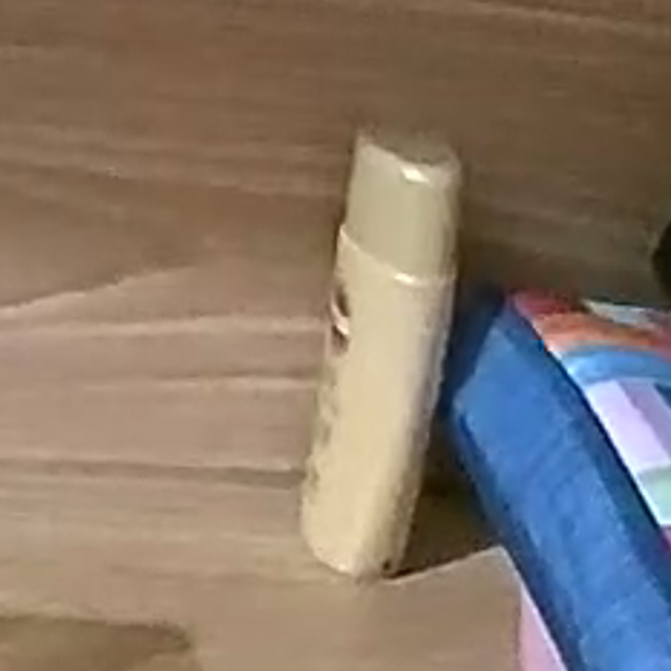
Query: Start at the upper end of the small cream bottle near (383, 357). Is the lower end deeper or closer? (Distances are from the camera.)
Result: deeper
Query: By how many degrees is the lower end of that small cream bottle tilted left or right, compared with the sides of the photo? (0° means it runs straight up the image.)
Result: left by 7°
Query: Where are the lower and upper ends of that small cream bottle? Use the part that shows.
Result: (350, 576) and (405, 137)
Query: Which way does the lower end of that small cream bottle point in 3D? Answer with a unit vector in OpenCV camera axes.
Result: x=-0.12, y=0.92, z=0.36
